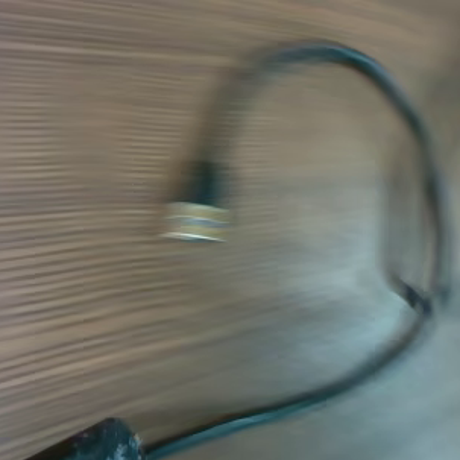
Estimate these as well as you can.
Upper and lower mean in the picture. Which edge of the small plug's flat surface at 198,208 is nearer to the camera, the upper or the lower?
lower
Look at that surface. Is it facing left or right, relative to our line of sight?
right
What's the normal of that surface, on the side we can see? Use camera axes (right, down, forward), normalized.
[0.41, -0.17, -0.90]
